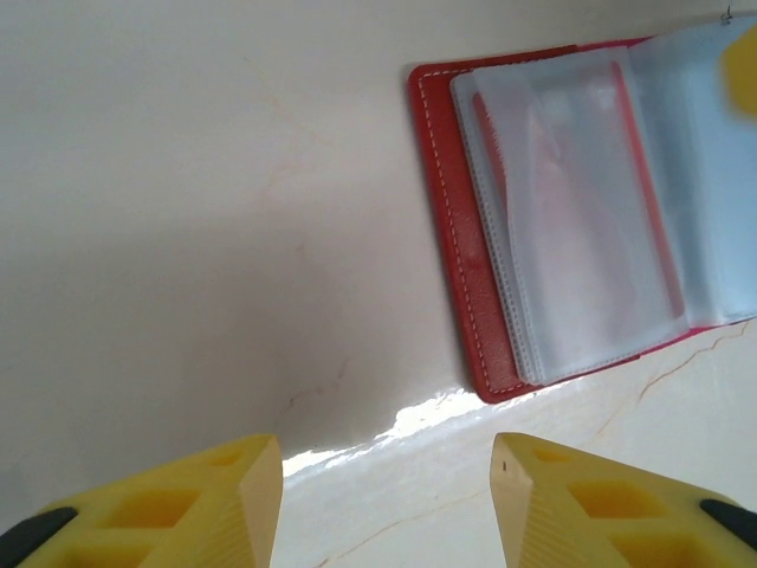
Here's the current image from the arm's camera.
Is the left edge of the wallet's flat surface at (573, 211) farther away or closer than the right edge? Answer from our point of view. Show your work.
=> Normal (right, down, forward): [0.17, 0.04, -0.98]
Result: Closer
